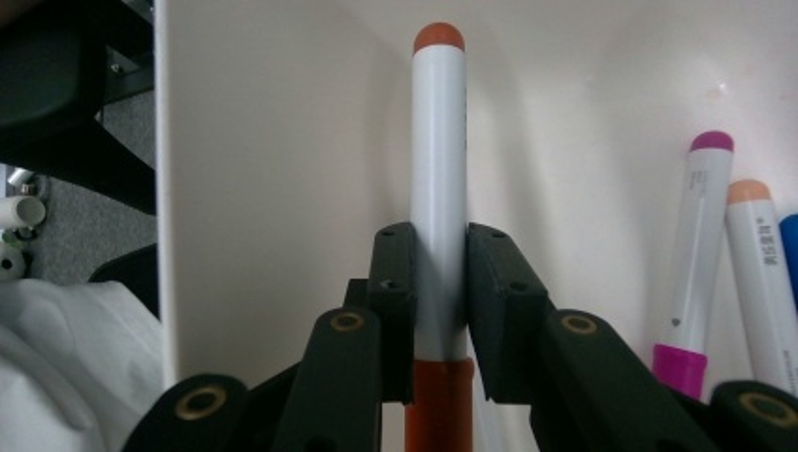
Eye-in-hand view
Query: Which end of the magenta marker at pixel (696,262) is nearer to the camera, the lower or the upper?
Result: Lower.
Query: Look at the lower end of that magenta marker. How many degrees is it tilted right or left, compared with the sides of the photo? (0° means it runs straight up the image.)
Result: 9° left.
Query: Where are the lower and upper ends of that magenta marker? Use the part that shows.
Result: (676,392) and (715,130)
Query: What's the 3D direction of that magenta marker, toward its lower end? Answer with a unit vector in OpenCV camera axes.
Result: x=-0.23, y=0.97, z=-0.12
